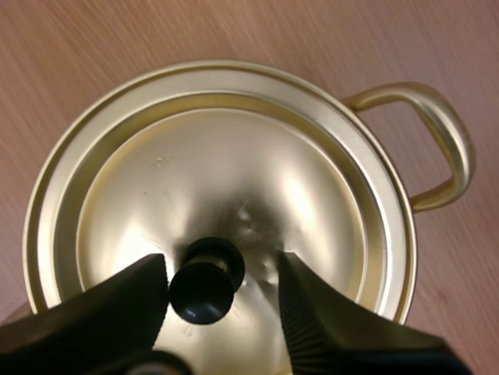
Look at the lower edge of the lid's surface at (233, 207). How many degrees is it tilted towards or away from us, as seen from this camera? 9 degrees away
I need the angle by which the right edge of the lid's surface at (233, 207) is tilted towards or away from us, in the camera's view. 6 degrees towards
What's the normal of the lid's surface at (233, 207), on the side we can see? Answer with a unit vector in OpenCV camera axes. [-0.05, 0.09, -1.00]
